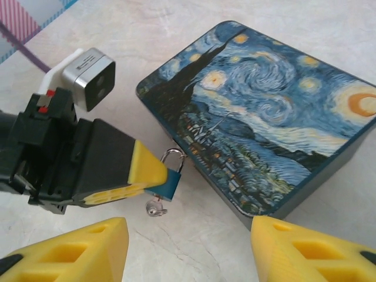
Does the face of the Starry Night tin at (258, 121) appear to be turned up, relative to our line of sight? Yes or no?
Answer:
Yes.
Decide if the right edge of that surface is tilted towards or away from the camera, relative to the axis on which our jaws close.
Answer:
Towards.
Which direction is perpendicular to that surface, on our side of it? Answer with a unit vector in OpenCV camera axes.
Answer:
[-0.29, -0.50, -0.81]
